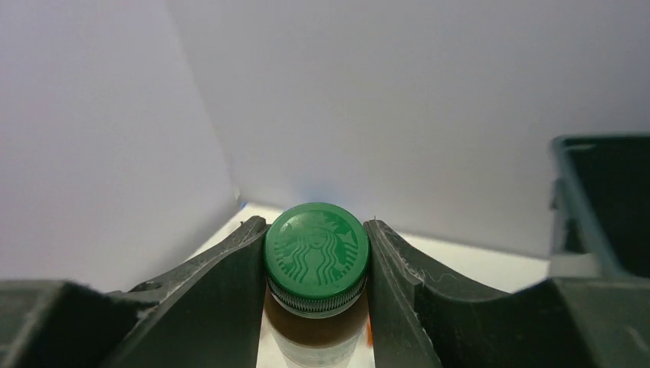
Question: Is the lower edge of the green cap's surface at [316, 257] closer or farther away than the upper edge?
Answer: Closer.

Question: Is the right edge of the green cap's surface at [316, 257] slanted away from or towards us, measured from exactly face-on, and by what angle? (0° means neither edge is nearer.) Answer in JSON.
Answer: {"direction": "towards", "degrees": 2}

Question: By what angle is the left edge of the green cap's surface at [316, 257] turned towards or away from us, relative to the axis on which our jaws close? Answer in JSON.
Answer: {"direction": "away", "degrees": 1}

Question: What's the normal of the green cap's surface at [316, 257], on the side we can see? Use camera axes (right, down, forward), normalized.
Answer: (0.00, -0.60, -0.80)

